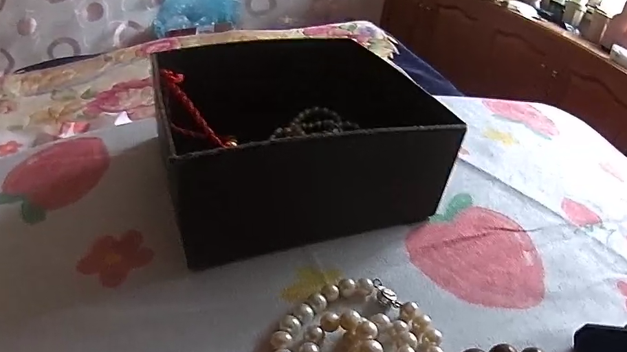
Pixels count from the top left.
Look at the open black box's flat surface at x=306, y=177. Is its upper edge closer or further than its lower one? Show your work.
Normal (right, down, forward): x=0.38, y=0.55, z=-0.74
Result: Closer.
